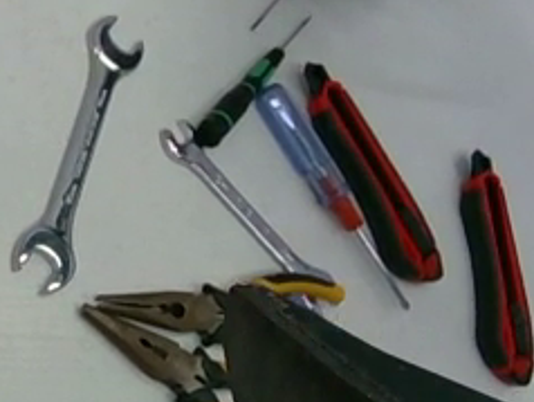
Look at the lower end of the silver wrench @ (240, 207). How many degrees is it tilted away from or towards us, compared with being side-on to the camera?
20 degrees away
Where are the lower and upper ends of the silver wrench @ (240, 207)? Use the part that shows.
(318, 290) and (165, 128)
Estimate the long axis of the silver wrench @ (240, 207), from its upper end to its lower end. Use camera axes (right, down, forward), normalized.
[0.63, 0.70, 0.34]
